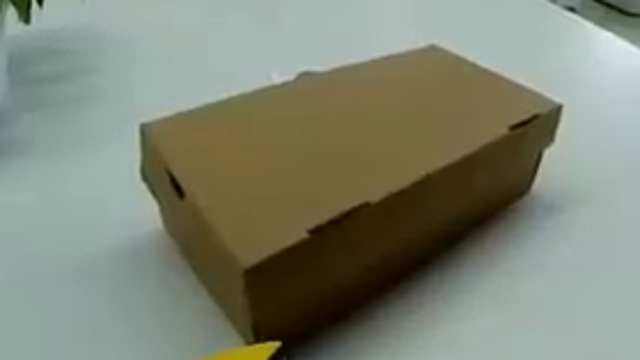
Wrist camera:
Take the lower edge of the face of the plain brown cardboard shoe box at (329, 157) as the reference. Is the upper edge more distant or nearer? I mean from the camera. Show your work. Normal (right, down, forward): x=0.00, y=-0.80, z=-0.60
Result: more distant
